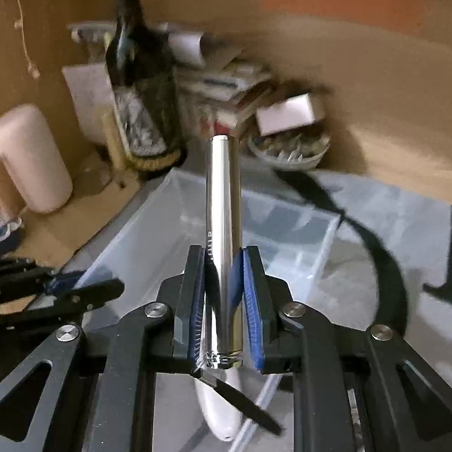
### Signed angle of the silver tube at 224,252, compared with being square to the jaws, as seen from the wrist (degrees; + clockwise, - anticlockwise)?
1

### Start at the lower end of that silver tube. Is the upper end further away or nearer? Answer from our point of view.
further away

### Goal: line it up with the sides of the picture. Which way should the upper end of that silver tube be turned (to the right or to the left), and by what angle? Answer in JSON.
{"turn": "left", "degrees": 1}

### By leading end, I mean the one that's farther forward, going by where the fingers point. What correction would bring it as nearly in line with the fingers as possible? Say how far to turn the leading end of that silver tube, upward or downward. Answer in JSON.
{"turn": "down", "degrees": 55}

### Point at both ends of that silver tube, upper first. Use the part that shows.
226,135 and 221,368

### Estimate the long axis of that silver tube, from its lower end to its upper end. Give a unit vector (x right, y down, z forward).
[0.02, -0.98, 0.21]

